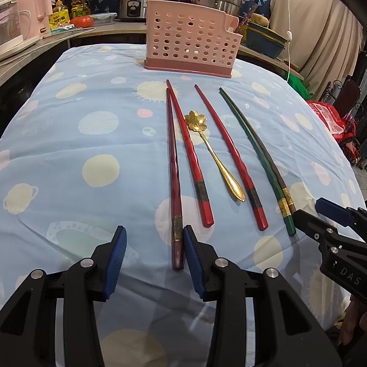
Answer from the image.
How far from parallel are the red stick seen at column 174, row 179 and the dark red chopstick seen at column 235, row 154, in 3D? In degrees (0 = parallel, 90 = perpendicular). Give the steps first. Ends: upper column 167, row 88; lower column 178, row 270
Axis, lower to upper (right, down, forward): x=-0.07, y=-0.85, z=0.53
Other ends: upper column 194, row 84; lower column 264, row 229
Other axis, lower to upper: x=-0.20, y=-0.85, z=0.49
Result: 8°
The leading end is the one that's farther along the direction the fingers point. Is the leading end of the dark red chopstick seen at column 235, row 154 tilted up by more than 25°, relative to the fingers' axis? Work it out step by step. Ends: upper column 194, row 84; lower column 264, row 229
Axis, lower to upper (right, down, forward): x=-0.20, y=-0.85, z=0.49
Fingers: x=-0.18, y=-0.26, z=0.95
Result: yes
